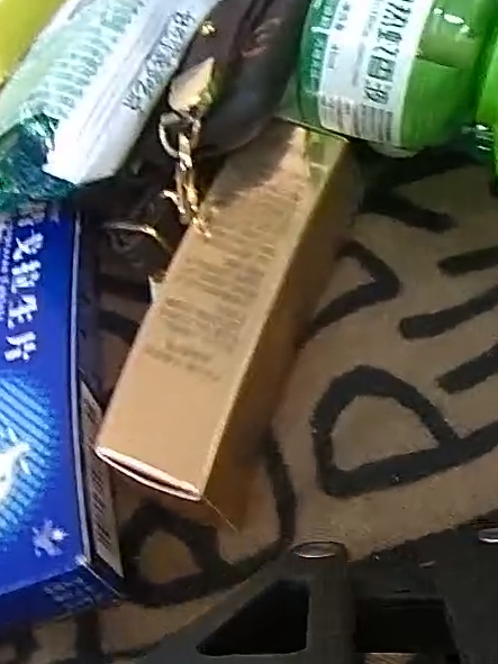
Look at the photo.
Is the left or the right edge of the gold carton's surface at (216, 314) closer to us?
The right edge

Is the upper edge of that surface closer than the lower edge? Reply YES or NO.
NO

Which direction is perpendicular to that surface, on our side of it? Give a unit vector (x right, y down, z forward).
(-0.15, -0.43, -0.89)

